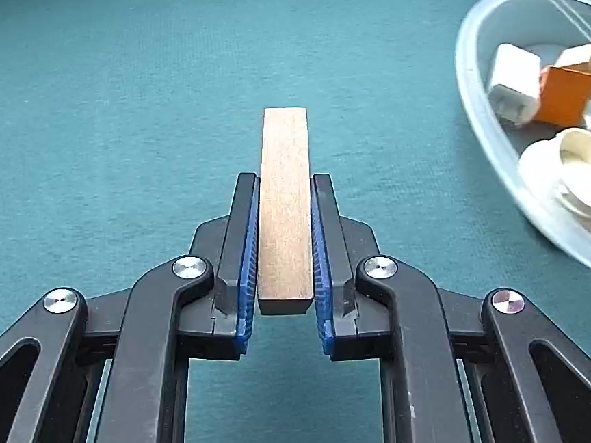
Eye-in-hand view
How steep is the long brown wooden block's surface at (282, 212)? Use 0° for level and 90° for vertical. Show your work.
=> Normal (right, down, forward): (0.00, -0.41, -0.91)
Up: (0.06, -0.41, -0.91)
Result: 4°
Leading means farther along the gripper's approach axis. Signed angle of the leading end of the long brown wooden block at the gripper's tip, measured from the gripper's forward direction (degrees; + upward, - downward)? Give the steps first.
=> Ends: upper (285, 107); lower (283, 315)
Axis, lower to upper (right, down, forward): (0.00, -0.91, 0.41)
Fingers: (-0.04, -0.57, 0.82)
Result: 31
